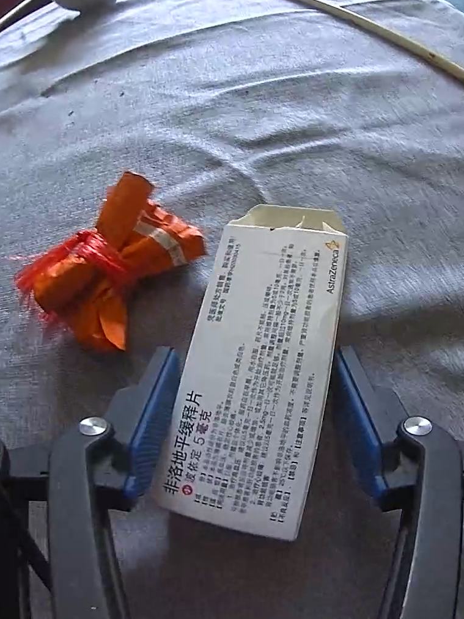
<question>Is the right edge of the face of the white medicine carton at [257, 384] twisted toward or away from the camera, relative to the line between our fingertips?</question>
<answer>Toward</answer>
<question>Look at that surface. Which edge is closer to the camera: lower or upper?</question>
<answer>Lower</answer>
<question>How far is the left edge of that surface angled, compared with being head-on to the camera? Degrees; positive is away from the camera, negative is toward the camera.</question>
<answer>9</answer>
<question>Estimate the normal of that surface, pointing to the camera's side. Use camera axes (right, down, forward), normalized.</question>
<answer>x=-0.22, y=-0.34, z=-0.91</answer>
